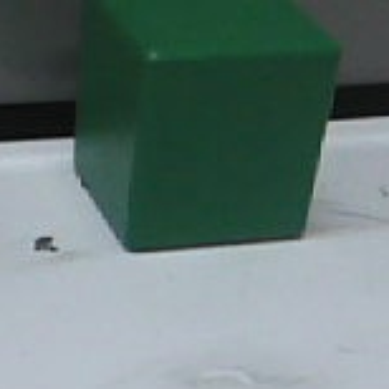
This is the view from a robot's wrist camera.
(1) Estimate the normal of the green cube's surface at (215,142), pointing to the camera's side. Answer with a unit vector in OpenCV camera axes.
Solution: x=0.30, y=0.46, z=-0.83
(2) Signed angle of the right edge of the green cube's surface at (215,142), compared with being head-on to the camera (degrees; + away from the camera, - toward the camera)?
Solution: 20
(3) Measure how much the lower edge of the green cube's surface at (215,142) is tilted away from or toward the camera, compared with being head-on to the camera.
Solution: Away by 27 degrees.
